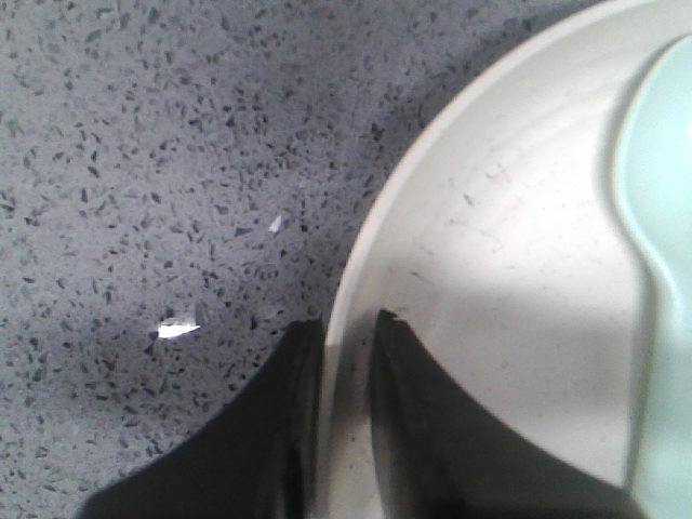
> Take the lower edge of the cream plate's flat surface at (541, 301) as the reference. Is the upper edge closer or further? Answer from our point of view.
Closer.
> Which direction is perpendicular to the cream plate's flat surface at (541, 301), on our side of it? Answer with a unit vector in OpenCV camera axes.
[0.04, 0.15, -0.99]
